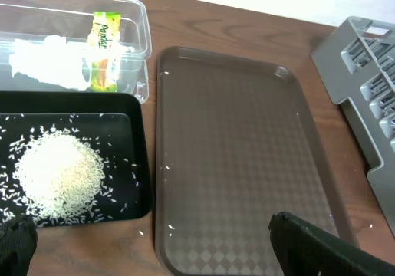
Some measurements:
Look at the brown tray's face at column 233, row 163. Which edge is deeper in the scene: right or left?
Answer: right
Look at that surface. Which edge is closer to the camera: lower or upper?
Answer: lower
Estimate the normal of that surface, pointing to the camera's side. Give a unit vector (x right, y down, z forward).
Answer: (0.35, -0.48, -0.81)
